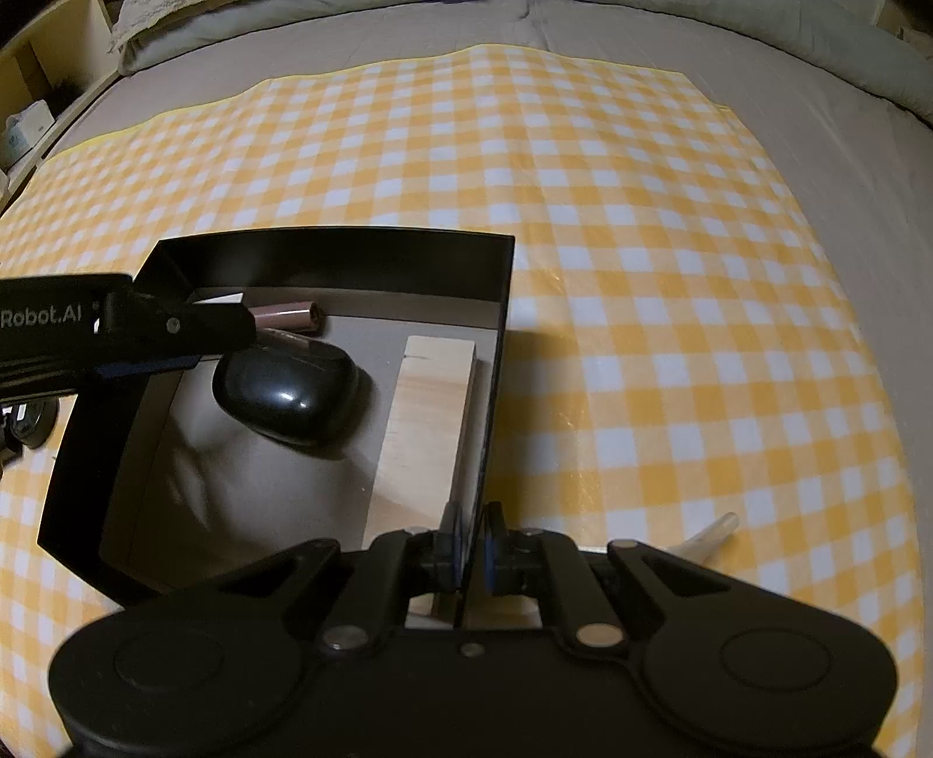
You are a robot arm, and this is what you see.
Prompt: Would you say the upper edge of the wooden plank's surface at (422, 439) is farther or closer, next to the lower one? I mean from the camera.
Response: farther

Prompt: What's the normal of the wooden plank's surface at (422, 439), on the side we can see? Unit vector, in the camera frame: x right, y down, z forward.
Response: [-0.06, -0.45, -0.89]

